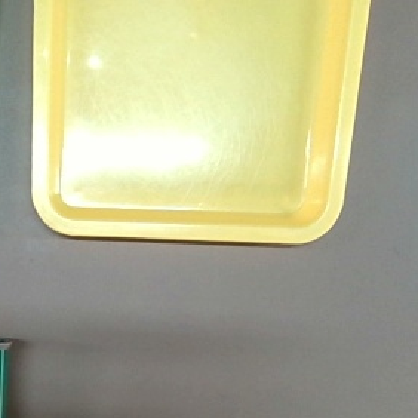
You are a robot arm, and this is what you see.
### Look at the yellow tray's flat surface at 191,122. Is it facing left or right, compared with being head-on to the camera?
Right.

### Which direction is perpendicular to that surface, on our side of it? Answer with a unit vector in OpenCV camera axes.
x=0.21, y=-0.02, z=-0.98

